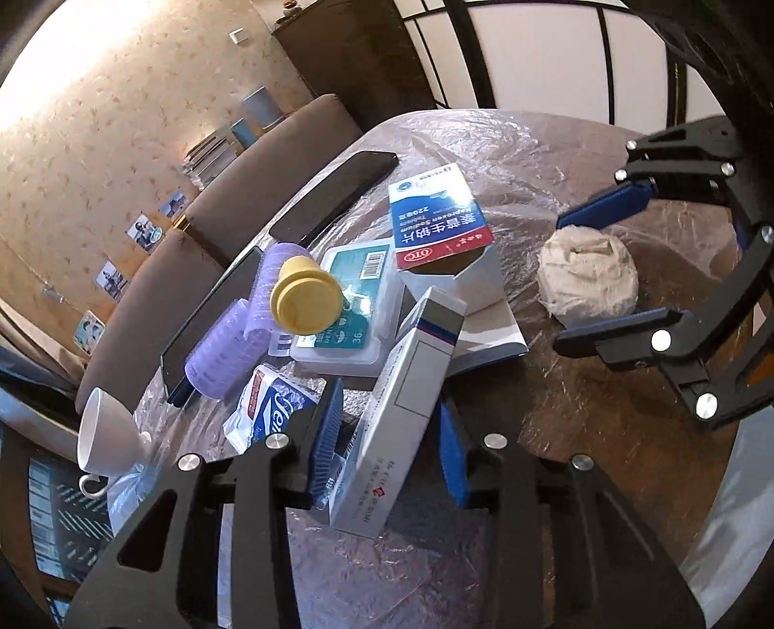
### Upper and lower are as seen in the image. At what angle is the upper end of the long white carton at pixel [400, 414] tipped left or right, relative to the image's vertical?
Right by 22°

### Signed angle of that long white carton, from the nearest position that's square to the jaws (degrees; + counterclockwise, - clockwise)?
-23

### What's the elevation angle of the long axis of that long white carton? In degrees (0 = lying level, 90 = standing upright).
9°

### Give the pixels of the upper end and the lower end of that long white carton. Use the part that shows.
[445, 290] and [349, 533]

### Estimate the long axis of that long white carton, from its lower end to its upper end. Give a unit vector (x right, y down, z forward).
(0.36, -0.91, 0.22)

